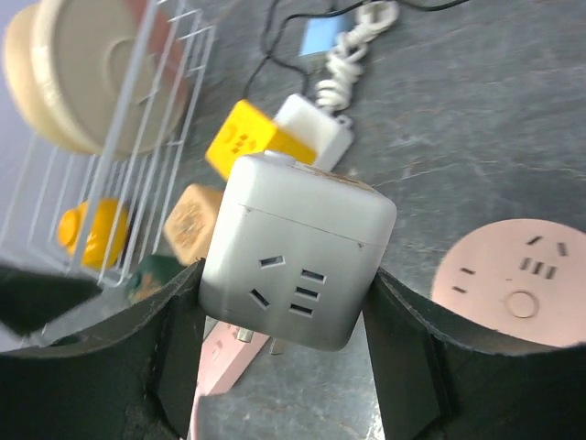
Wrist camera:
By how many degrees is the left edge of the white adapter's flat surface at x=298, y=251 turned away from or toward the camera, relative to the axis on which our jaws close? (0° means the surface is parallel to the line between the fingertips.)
2° away from the camera

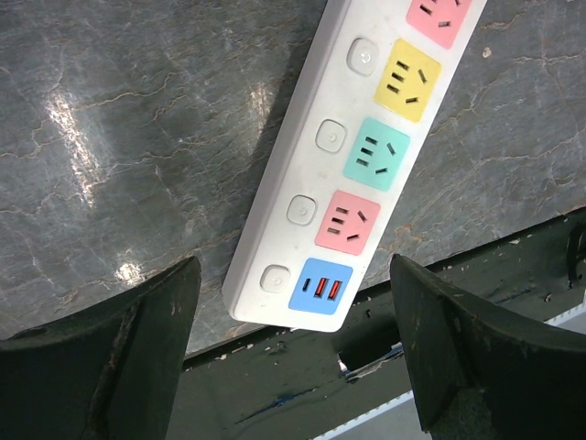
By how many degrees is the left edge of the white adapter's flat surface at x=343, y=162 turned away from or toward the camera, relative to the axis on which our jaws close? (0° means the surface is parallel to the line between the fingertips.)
21° toward the camera

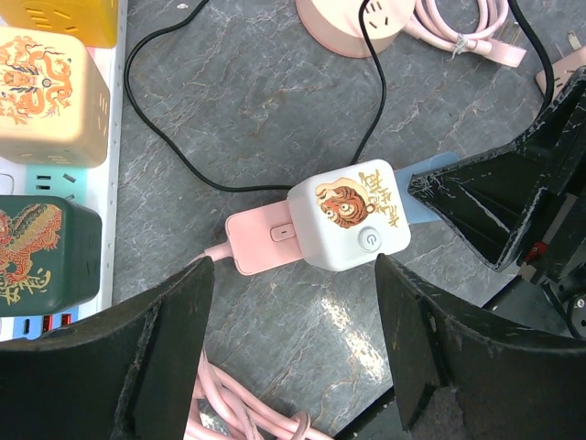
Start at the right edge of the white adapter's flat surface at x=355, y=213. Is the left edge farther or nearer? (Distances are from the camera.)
nearer

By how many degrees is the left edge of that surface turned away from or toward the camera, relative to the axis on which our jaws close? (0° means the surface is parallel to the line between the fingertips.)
13° toward the camera

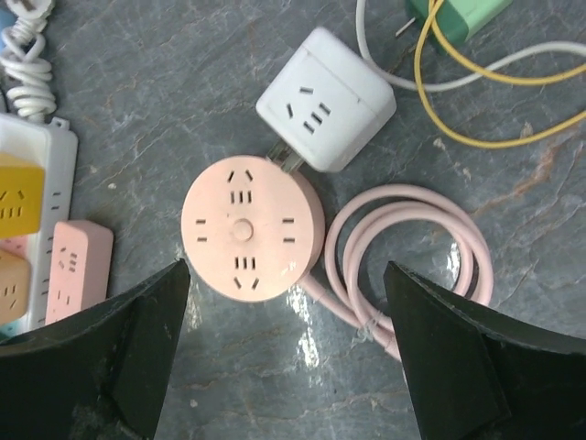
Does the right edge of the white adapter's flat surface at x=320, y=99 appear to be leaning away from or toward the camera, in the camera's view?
toward the camera

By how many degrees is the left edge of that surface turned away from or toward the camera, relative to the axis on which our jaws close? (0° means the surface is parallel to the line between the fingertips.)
18° away from the camera

